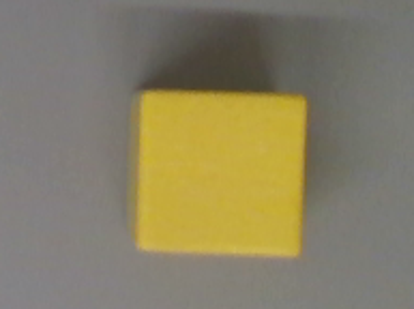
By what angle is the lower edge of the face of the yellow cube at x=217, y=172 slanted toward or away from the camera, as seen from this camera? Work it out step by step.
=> Normal (right, down, forward): [0.13, 0.11, -0.99]
Result: 7 degrees away from the camera
